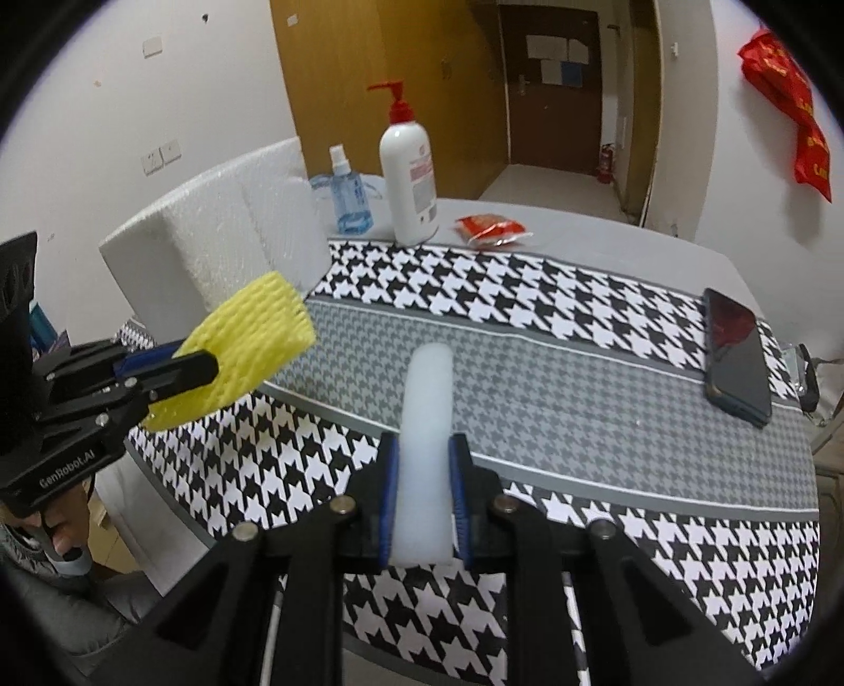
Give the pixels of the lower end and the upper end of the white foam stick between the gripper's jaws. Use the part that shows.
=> (421, 567) and (430, 343)
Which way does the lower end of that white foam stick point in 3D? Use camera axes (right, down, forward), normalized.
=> x=-0.04, y=0.73, z=-0.68
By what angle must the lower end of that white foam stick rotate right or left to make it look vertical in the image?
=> turn it 2 degrees right
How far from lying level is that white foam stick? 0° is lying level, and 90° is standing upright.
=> 2 degrees
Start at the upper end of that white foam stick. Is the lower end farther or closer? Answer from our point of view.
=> closer
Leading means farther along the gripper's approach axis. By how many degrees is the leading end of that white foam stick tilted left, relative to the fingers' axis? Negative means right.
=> -3
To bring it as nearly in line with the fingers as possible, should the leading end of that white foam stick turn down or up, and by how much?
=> turn it 35 degrees down
